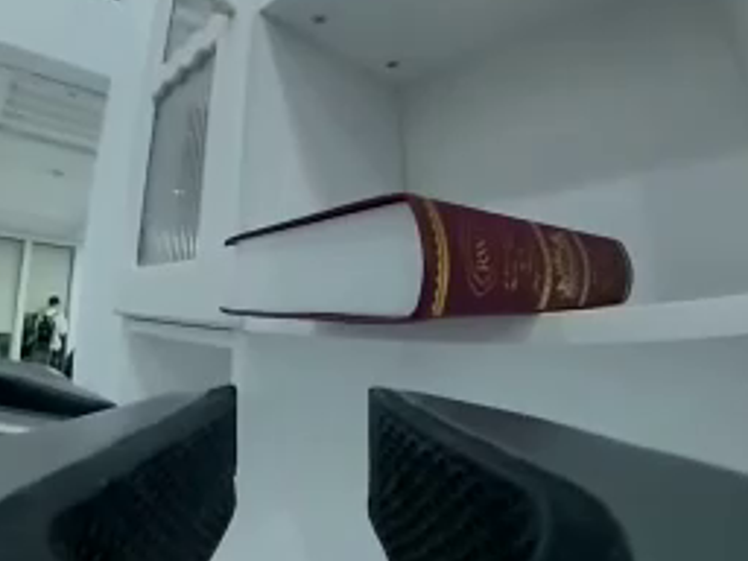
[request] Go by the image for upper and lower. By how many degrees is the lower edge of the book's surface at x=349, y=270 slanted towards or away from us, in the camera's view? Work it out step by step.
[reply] Normal (right, down, forward): x=-0.73, y=-0.02, z=-0.68
Result: Towards by 4 degrees.
